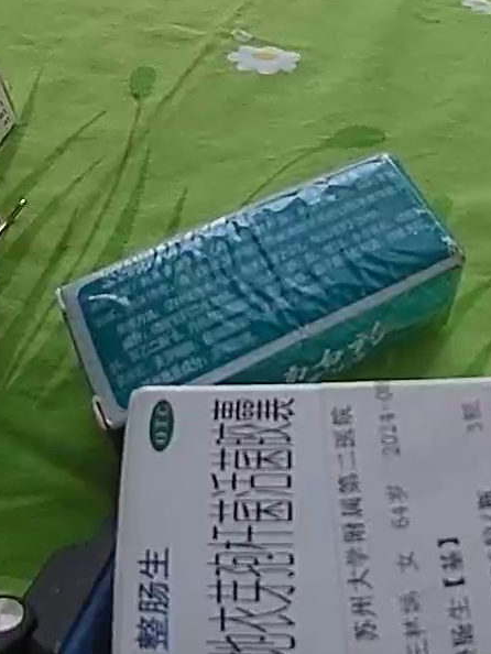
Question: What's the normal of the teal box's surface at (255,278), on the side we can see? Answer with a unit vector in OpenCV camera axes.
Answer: [-0.11, -0.48, -0.87]

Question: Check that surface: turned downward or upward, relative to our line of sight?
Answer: Upward.

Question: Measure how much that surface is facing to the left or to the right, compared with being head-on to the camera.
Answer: To the left by 7 deg.

